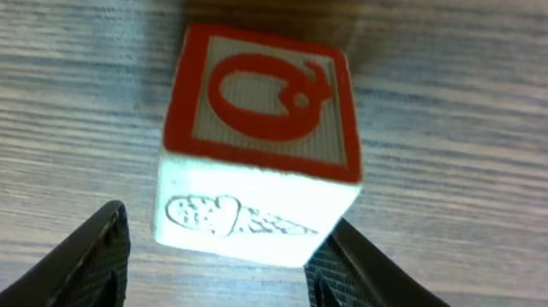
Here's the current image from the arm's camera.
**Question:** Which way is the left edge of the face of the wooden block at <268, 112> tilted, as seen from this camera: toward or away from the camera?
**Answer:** Toward

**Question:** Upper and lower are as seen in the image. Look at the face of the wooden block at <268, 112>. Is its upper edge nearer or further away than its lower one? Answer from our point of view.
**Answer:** Further away

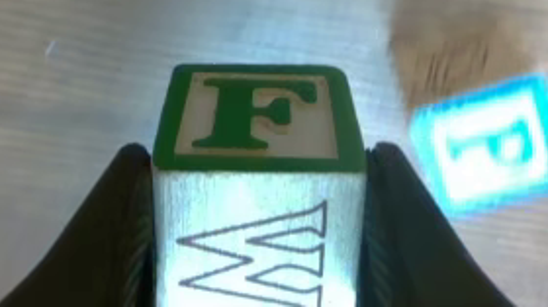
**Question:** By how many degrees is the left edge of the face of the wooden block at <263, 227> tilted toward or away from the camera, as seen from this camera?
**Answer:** 0°

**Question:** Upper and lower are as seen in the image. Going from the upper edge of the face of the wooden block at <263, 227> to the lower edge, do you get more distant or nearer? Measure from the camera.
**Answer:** More distant

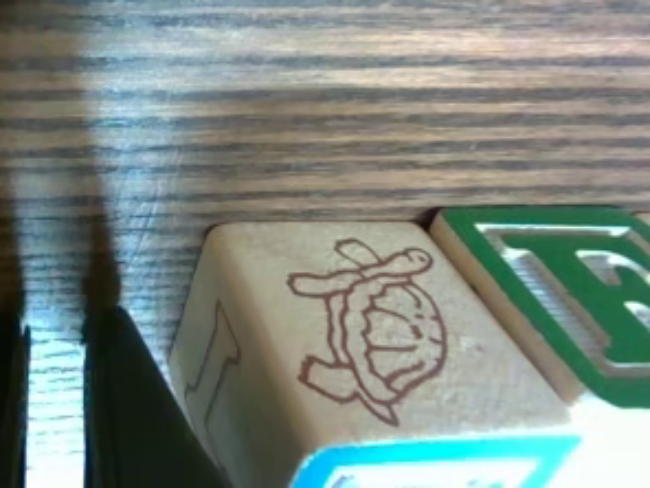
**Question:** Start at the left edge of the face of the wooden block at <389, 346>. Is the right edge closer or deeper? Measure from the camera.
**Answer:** Deeper

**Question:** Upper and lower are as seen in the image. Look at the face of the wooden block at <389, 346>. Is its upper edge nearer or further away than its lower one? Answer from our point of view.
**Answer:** Further away

